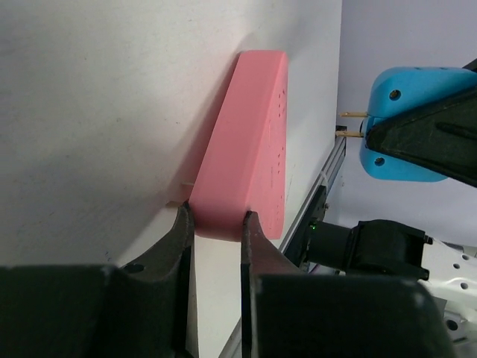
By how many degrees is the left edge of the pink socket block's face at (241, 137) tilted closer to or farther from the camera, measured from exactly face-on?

Farther from the camera by 11°

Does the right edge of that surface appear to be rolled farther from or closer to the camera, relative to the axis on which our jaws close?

Closer to the camera

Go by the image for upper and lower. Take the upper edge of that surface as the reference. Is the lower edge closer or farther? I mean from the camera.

Closer

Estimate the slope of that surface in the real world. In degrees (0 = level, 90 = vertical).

80°

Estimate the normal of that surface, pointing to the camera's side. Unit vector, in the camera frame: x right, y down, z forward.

(-0.16, -0.50, -0.85)

